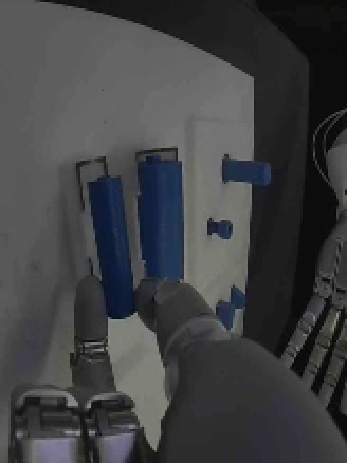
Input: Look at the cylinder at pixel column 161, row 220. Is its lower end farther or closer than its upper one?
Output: Farther.
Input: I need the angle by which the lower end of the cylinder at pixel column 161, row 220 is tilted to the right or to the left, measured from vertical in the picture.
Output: 3° right.
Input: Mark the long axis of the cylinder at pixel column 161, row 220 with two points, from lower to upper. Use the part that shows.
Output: column 164, row 281 and column 158, row 158
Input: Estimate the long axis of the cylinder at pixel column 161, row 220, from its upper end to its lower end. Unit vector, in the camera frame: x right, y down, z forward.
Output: x=0.04, y=0.96, z=0.28
